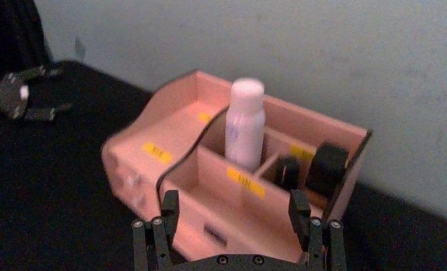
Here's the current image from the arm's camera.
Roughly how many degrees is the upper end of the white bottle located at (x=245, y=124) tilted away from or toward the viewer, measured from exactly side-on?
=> Toward by 30°
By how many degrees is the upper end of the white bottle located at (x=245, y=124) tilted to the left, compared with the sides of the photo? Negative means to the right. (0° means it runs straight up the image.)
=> -3
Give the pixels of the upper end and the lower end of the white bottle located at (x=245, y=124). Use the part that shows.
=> (x=248, y=78) and (x=242, y=171)
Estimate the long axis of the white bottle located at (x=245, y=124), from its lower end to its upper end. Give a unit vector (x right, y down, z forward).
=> [0.02, -0.85, -0.53]
